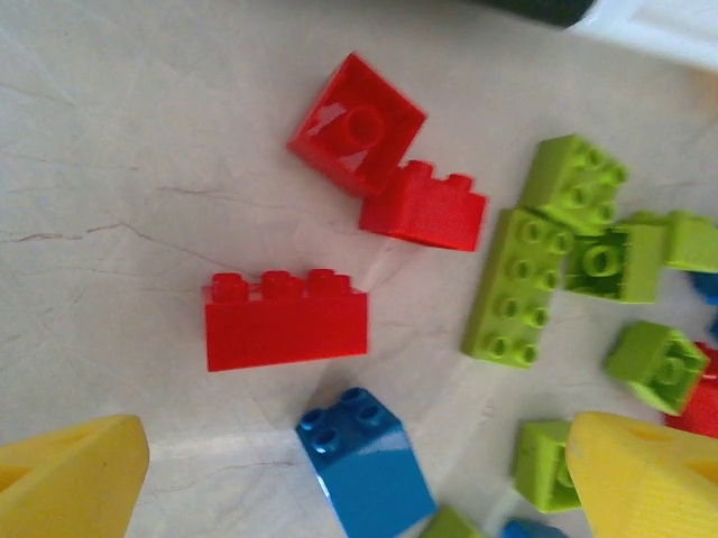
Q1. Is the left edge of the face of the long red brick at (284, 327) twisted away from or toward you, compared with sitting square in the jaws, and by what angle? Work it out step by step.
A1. Normal (right, down, forward): x=0.36, y=0.11, z=-0.93
Line between the fingertips: x=1.00, y=-0.01, z=0.01
Result: 20 degrees toward.

